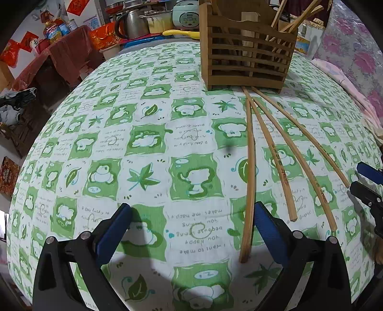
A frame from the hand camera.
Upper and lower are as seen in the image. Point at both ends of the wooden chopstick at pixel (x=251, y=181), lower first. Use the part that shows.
(x=242, y=263) and (x=247, y=99)
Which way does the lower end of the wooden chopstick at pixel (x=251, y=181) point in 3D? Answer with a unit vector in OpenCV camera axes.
(-0.22, 0.80, -0.56)
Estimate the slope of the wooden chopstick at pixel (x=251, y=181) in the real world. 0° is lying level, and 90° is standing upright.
0 degrees.
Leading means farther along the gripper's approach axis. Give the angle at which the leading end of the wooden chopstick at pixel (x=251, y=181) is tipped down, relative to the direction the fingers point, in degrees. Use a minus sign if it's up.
-43
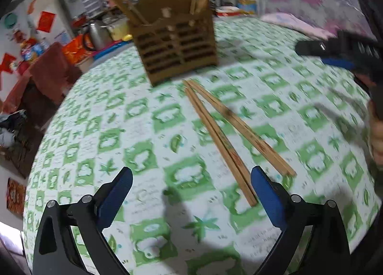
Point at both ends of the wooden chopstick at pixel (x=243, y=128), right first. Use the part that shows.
(x=292, y=178) and (x=189, y=81)
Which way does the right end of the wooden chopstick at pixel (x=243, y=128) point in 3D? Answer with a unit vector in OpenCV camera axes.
(0.49, 0.65, -0.58)
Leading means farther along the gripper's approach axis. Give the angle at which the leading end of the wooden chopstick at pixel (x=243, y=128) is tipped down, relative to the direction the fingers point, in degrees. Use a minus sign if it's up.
-29
